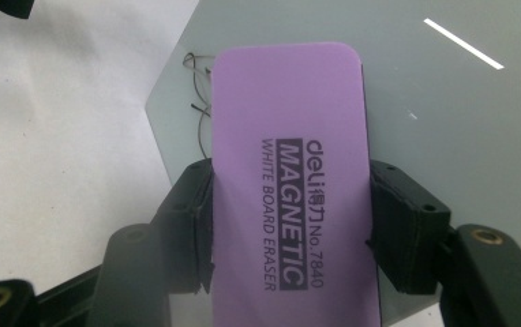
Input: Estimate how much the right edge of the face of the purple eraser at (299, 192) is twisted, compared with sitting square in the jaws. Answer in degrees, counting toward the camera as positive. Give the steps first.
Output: Normal (right, down, forward): (-0.06, -0.04, -1.00)
Line between the fingertips: (1.00, 0.01, 0.00)
Result: 4
